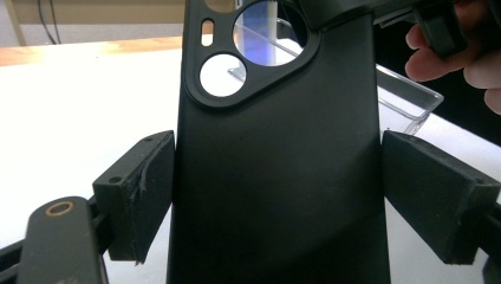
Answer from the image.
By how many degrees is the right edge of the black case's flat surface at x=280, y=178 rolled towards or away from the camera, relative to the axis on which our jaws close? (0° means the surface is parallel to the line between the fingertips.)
5° towards
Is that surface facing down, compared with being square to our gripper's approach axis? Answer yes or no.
No
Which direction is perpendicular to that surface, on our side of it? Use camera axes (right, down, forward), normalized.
x=-0.09, y=-0.16, z=-0.98
